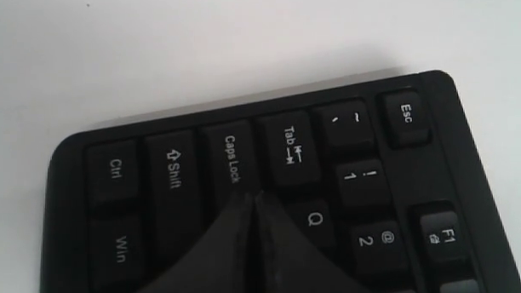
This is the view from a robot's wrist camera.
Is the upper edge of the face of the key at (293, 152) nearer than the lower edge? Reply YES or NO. NO
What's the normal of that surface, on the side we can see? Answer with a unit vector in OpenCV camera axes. x=-0.02, y=-0.30, z=-0.95
